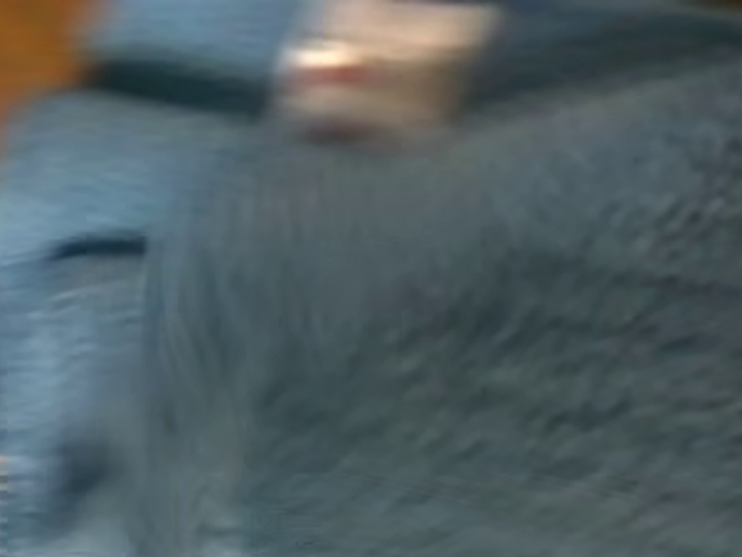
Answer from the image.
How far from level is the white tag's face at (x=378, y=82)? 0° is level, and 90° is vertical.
2°
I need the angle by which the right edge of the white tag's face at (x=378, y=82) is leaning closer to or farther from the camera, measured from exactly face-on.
farther by 13°
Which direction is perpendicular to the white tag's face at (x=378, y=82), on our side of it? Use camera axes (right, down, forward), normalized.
[0.23, 0.12, -0.97]
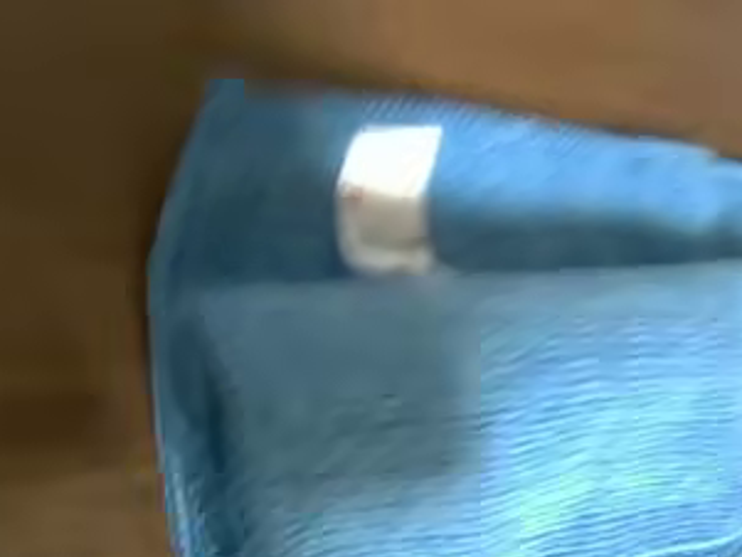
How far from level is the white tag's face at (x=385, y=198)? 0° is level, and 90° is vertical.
2°
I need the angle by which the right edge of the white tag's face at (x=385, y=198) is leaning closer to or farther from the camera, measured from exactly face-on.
farther by 34°
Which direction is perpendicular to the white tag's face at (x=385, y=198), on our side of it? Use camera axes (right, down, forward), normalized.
[0.54, -0.04, -0.84]
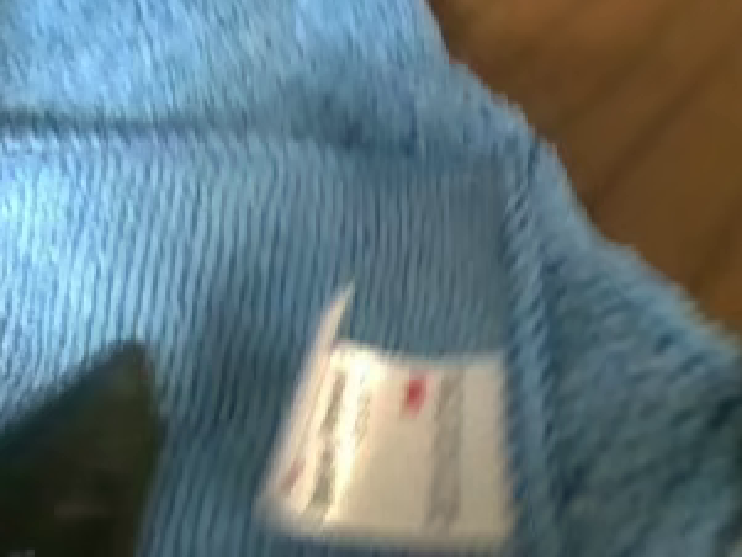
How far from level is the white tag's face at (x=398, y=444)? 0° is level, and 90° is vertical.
16°
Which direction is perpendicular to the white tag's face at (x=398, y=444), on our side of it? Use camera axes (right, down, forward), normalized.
[-0.16, -0.36, -0.92]
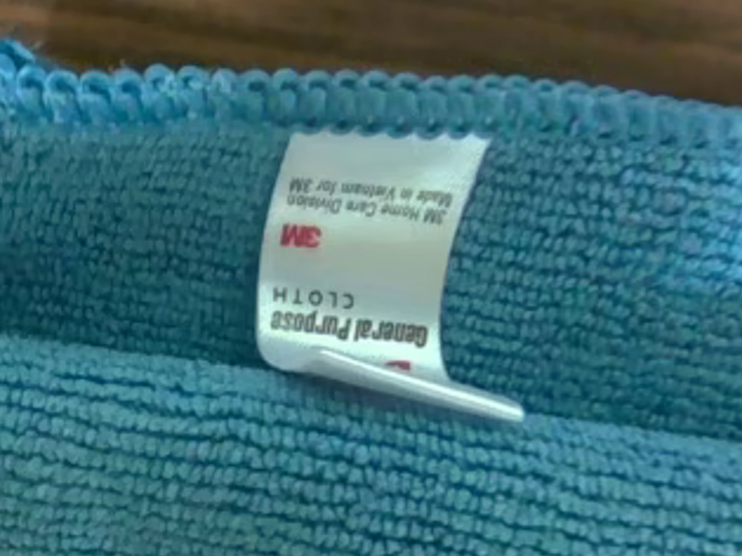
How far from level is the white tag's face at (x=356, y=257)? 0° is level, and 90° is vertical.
12°
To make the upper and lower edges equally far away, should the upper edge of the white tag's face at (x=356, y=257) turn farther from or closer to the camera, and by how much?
turn it closer to the camera by 9°
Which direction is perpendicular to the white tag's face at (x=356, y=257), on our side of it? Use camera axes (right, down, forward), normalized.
[0.30, -0.12, -0.95]
